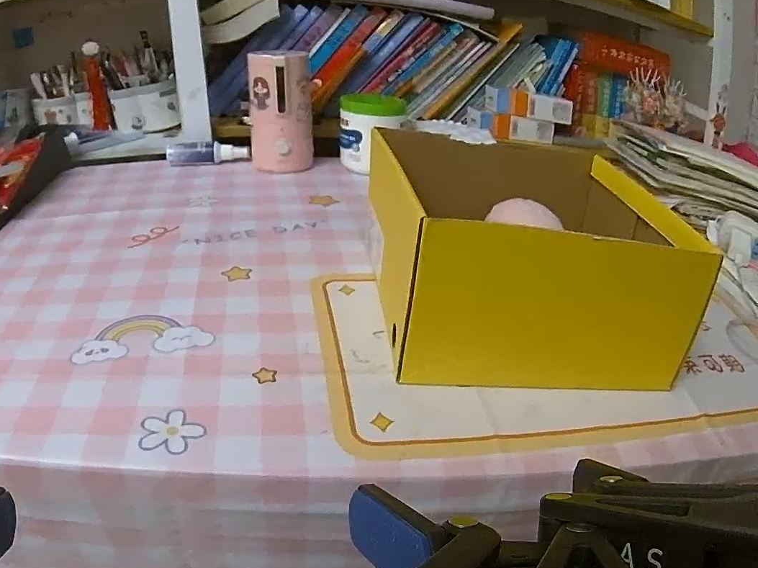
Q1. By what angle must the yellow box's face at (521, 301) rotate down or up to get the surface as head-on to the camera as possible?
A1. turn it 34 degrees up

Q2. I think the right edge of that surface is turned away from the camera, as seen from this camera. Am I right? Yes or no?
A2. yes

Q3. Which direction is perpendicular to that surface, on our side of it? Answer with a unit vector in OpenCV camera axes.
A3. (0.11, 0.51, -0.85)

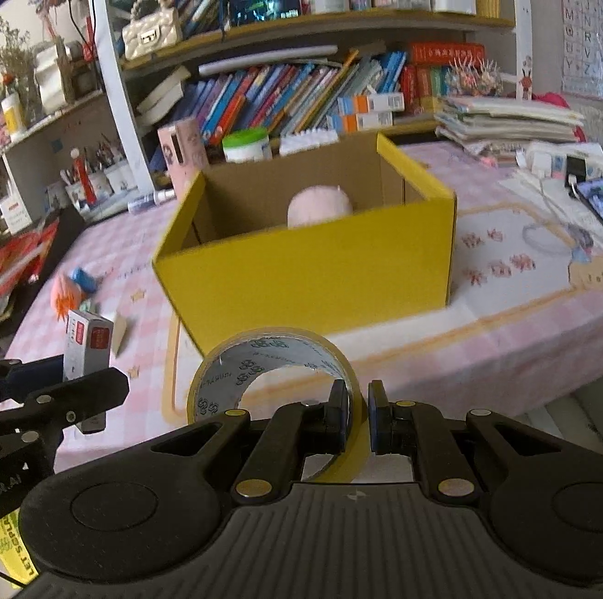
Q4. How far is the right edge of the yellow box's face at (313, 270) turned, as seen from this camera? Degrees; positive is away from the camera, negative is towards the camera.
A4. 9

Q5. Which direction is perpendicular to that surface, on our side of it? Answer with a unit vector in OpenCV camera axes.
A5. (0.10, 0.65, -0.76)

